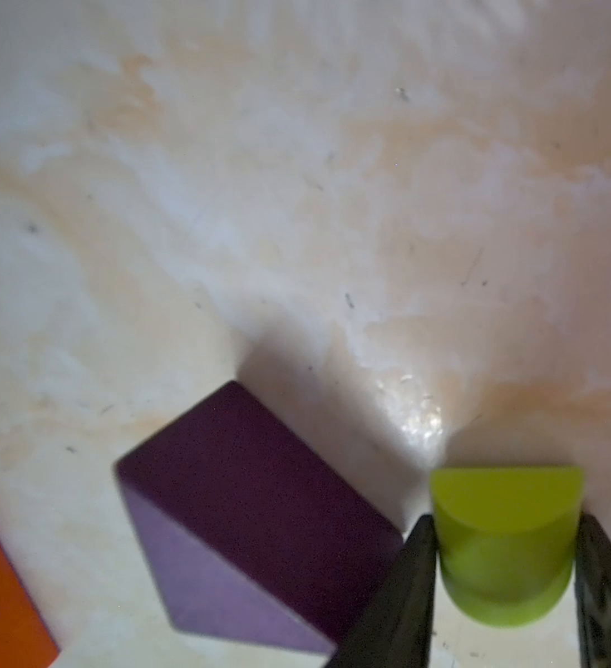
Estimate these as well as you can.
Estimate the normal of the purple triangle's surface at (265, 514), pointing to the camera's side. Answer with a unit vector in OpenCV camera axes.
x=0.45, y=-0.53, z=-0.72

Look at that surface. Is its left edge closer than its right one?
Yes.

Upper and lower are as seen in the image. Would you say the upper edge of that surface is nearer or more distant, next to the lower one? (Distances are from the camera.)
More distant.

